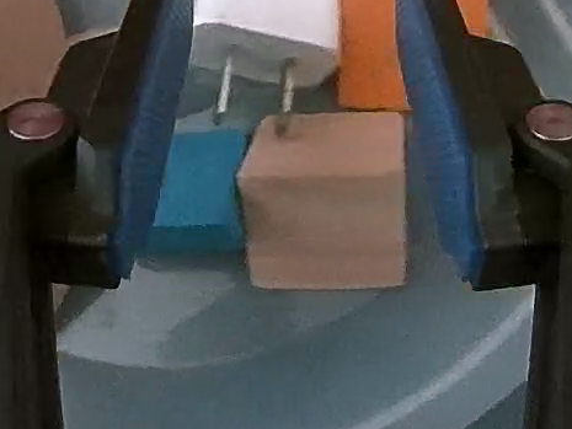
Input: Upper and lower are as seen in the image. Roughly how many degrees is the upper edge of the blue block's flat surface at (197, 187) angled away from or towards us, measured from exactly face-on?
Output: Away from us by 20 deg
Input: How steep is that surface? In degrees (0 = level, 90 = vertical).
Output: 4 deg
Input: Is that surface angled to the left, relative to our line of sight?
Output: Yep
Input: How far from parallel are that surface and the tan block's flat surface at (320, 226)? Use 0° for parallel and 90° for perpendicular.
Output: 46 deg
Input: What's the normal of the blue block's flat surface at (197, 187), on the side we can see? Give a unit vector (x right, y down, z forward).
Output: [-0.14, -0.30, -0.94]
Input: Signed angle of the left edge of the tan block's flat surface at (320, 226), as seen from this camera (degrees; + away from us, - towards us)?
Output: 5
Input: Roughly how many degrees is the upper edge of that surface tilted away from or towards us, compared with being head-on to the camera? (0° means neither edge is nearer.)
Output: Towards us by 30 deg
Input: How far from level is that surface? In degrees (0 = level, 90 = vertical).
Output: 42 deg
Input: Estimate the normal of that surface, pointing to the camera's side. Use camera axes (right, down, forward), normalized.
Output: [-0.12, 0.48, -0.87]
